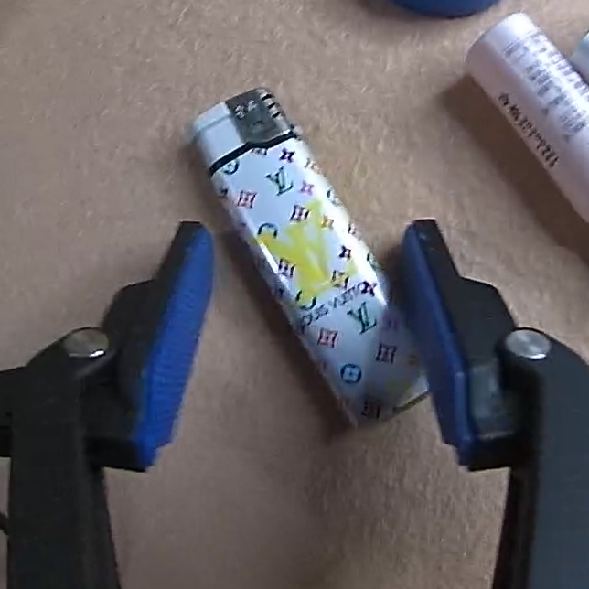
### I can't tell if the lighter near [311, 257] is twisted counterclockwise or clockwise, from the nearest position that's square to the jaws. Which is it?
Counterclockwise.

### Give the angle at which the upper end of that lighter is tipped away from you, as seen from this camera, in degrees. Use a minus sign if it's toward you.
8

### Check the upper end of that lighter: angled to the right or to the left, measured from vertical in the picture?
To the left.

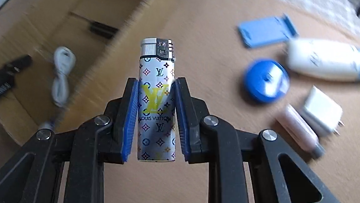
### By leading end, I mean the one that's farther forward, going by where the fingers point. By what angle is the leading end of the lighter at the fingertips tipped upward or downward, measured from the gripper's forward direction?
55° upward.

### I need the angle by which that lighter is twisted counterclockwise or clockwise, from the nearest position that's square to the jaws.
2° clockwise.

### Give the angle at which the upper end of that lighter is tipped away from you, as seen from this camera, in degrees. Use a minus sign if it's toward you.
0

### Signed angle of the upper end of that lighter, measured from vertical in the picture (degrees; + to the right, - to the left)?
1

